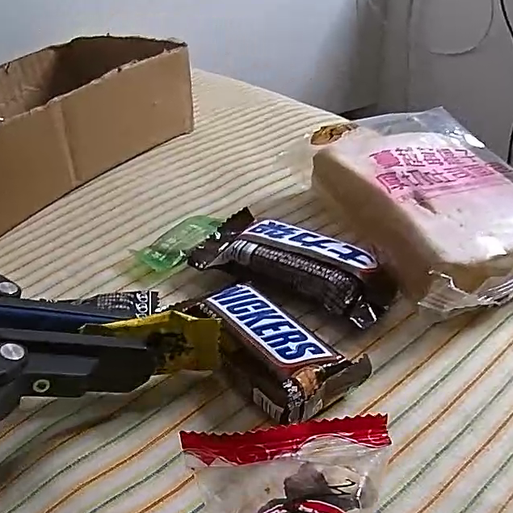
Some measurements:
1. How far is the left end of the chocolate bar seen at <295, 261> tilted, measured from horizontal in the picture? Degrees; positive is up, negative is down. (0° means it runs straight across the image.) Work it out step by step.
Ends: left <197, 228>; right <393, 298>
Result: 20
